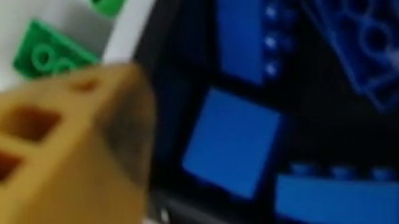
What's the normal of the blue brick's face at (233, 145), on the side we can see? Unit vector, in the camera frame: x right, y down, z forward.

[-0.37, -0.07, -0.93]

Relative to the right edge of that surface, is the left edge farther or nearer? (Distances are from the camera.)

farther

